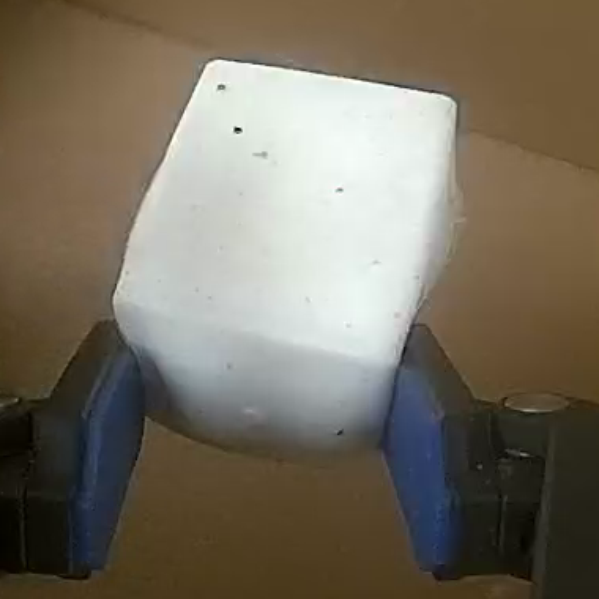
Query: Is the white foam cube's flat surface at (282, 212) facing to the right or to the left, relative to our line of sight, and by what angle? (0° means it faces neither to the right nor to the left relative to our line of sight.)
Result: Left by 2 deg
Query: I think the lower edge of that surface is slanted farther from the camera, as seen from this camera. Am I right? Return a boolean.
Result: False
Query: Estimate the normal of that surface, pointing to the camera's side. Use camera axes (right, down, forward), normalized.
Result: [-0.02, -0.62, -0.78]
